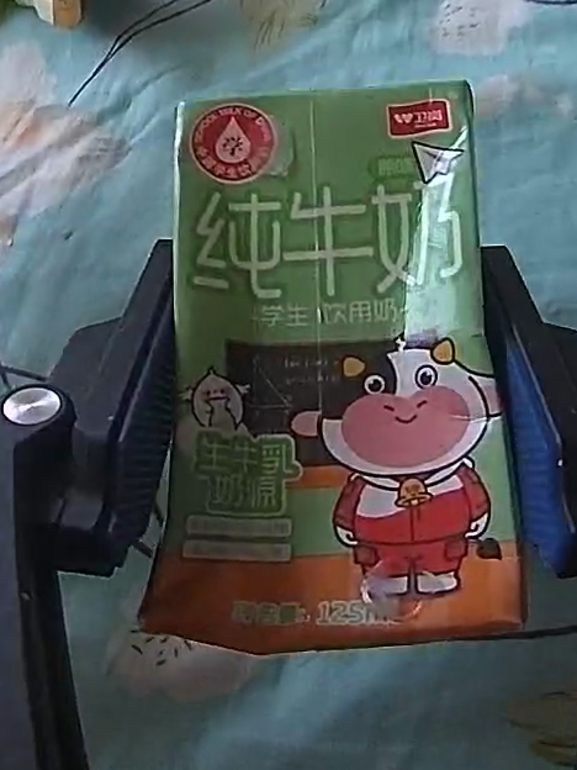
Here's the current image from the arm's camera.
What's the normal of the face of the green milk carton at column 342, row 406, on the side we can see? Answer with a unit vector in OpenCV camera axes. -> (-0.17, -0.22, -0.96)
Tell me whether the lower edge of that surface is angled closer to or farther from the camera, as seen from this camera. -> Closer to the camera.
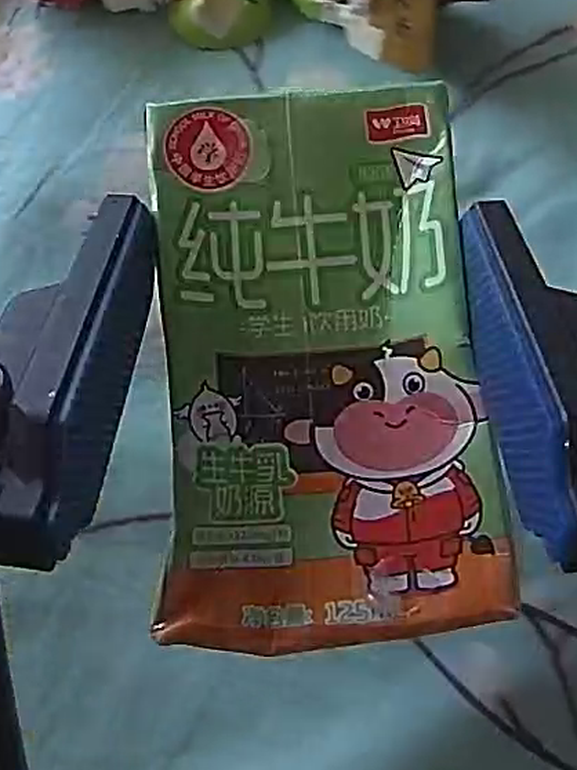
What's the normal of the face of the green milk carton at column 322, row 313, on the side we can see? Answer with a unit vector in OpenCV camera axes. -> (-0.07, -0.08, -0.99)
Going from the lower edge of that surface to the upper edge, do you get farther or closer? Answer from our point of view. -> Farther.
